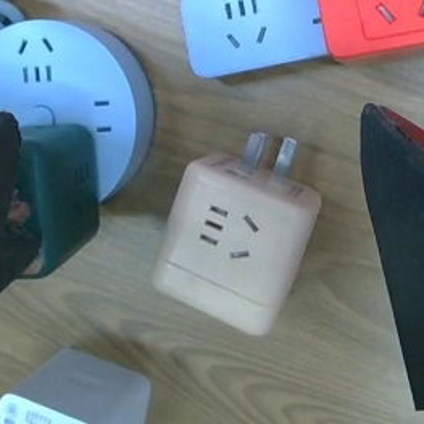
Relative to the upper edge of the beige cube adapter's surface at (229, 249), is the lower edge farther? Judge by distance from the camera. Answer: yes
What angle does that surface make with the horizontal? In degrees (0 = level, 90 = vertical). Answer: 1°
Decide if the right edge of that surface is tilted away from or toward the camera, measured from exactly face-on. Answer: toward the camera
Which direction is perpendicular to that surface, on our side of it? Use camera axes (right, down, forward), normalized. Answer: x=-0.24, y=0.16, z=-0.96
